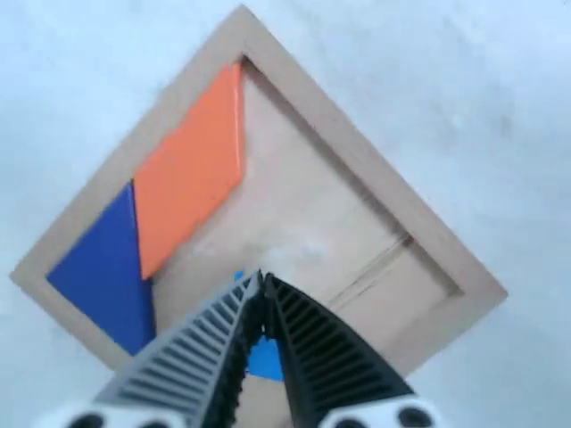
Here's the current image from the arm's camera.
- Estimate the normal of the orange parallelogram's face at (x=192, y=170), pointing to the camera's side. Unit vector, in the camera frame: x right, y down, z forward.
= (-0.04, 0.22, -0.97)
